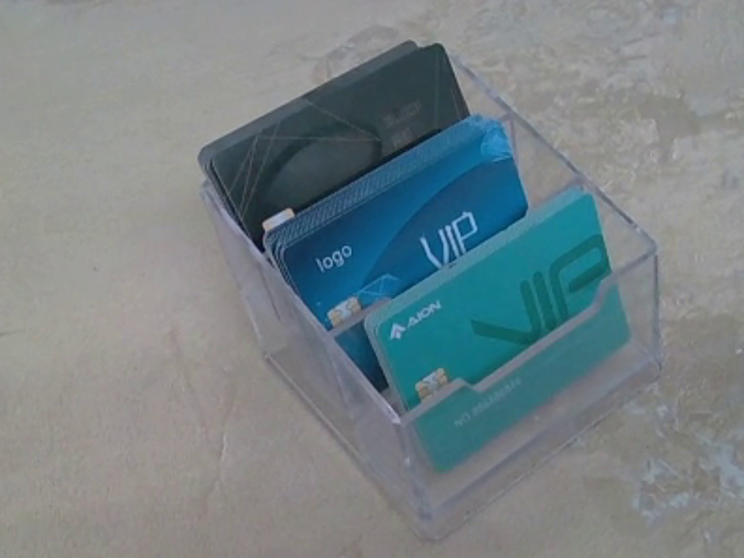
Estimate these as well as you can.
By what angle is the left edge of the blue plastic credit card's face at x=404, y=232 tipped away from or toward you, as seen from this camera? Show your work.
Normal (right, down, forward): (0.46, 0.02, -0.89)
Result: toward me by 30°
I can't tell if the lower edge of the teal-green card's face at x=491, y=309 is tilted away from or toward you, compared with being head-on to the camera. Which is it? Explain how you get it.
Normal (right, down, forward): (0.48, 0.08, -0.87)
Result: away from me
